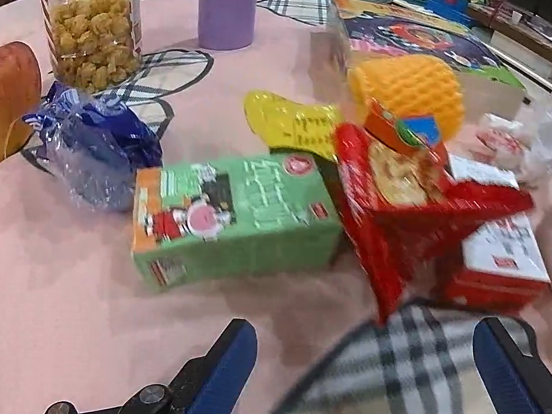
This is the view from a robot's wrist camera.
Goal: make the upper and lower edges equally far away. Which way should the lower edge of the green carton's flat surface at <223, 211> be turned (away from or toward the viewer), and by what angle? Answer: turn it away from the viewer by 42°
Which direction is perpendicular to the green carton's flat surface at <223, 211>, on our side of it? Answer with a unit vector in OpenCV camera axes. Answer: (0.05, -0.67, -0.74)
